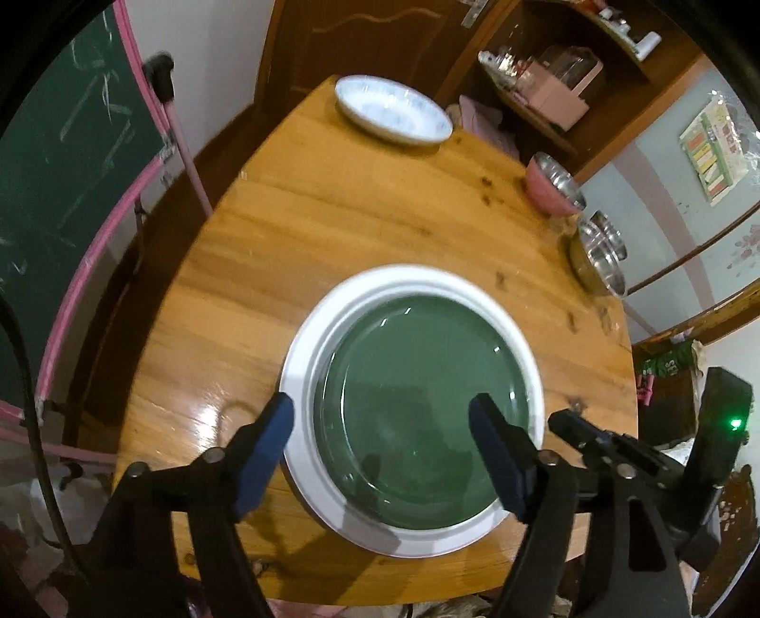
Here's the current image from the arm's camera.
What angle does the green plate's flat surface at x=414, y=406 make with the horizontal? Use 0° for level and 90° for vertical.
2°.
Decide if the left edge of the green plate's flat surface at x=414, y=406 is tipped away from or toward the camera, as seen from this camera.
Toward.
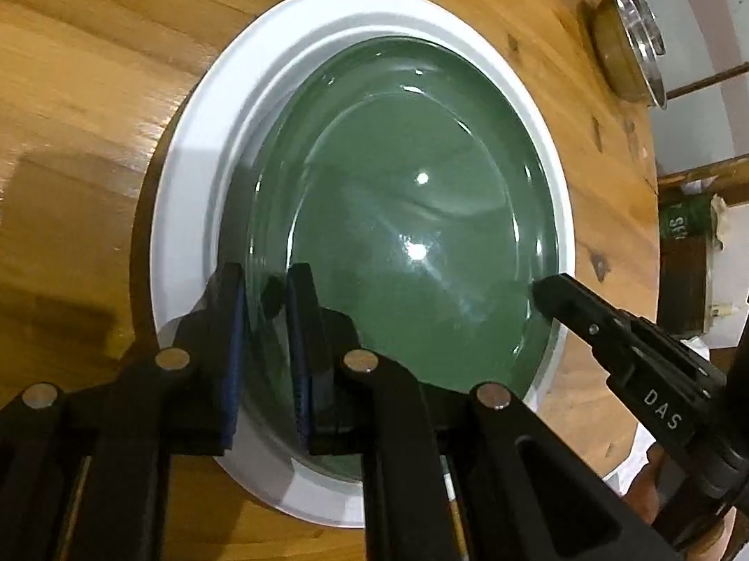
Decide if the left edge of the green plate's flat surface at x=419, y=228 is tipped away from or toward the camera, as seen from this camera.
Toward.
